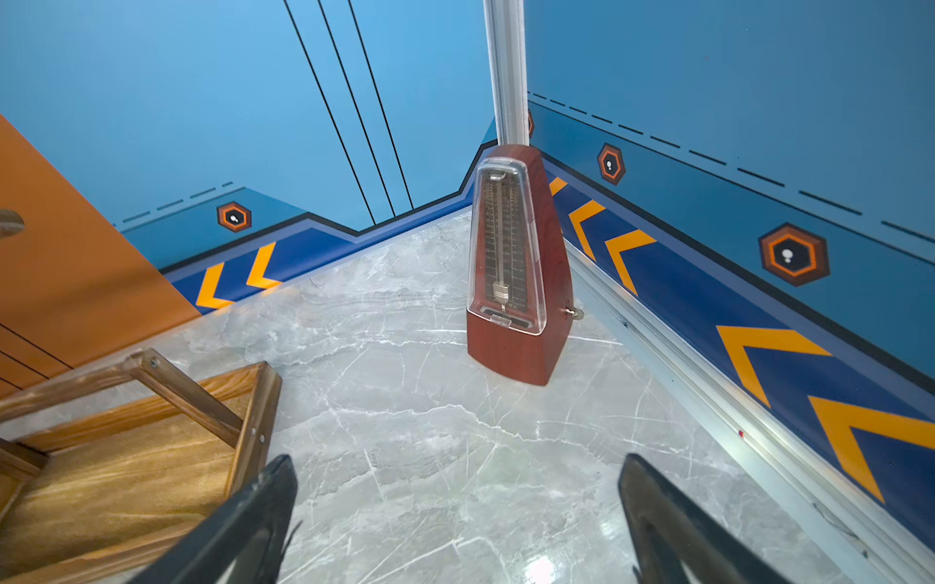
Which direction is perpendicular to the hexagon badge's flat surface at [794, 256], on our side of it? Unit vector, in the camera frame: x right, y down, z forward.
[-0.92, 0.37, -0.15]
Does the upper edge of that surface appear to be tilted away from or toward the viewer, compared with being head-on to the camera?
Toward.
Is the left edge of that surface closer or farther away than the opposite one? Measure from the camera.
Farther away.
